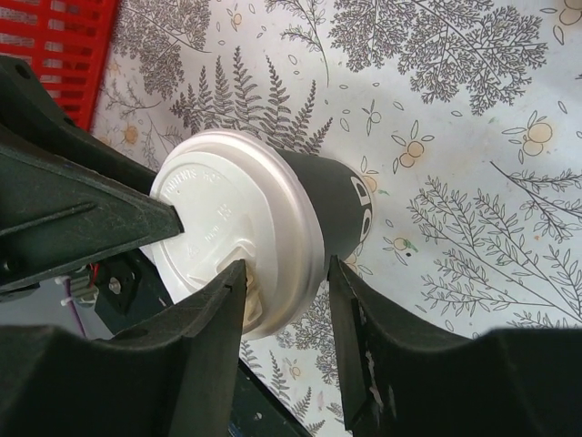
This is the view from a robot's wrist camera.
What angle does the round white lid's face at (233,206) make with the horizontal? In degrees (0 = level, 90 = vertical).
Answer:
3°.
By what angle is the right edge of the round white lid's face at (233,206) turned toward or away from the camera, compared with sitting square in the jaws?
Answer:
34° toward the camera.
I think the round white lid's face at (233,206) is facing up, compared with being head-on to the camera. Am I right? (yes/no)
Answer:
No.
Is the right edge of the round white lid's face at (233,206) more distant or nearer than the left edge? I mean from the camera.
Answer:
Nearer.
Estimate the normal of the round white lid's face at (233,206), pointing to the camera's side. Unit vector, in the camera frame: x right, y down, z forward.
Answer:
[-0.57, 0.18, -0.80]
